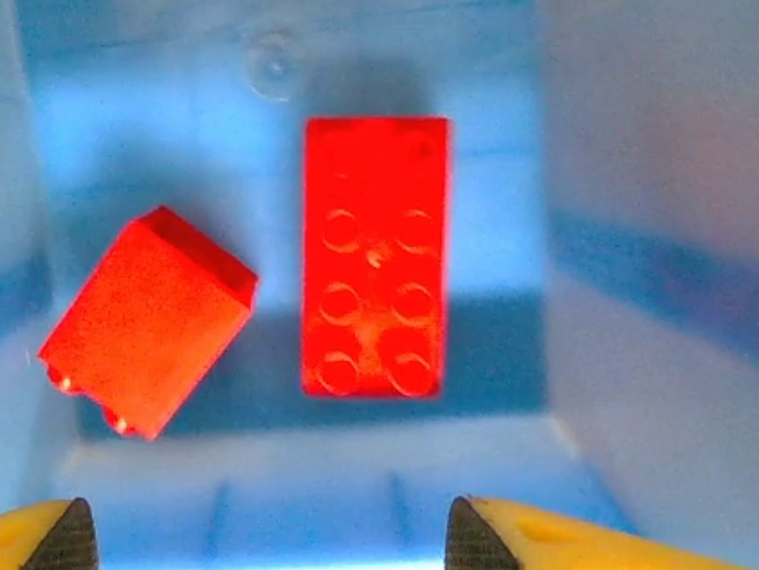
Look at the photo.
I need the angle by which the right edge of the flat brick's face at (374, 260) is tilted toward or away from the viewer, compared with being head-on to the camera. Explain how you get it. Normal (right, down, forward): (0.06, 0.13, -0.99)
Result: Away by 3°
